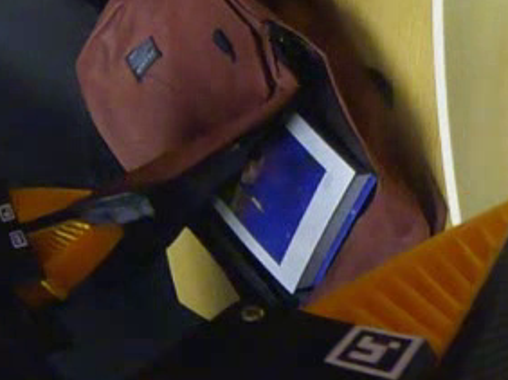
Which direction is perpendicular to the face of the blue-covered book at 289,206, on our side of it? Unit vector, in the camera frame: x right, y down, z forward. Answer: (-0.76, 0.15, -0.63)
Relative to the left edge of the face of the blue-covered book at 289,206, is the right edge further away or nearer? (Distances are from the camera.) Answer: Nearer.
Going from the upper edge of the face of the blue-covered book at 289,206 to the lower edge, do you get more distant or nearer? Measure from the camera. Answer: More distant.
